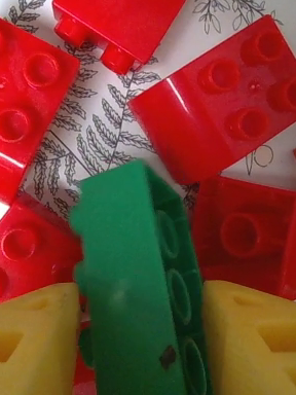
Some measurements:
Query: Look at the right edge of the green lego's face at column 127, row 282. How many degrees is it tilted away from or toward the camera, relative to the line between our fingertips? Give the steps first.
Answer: Normal (right, down, forward): x=-0.33, y=-0.25, z=-0.91
Line between the fingertips: x=1.00, y=-0.02, z=0.03
Result: Toward by 21 deg
